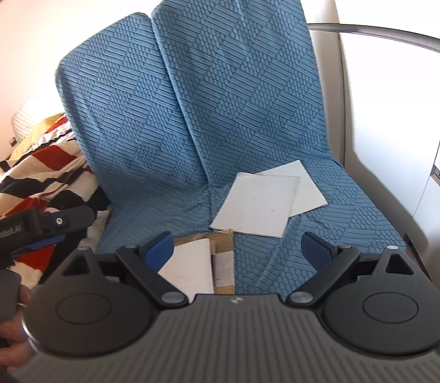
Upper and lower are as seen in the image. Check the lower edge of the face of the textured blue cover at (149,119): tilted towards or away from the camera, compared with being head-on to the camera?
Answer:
away from the camera
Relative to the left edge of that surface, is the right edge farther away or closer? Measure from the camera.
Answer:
closer
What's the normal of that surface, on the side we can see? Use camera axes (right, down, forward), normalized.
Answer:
x=-0.11, y=0.57, z=-0.82
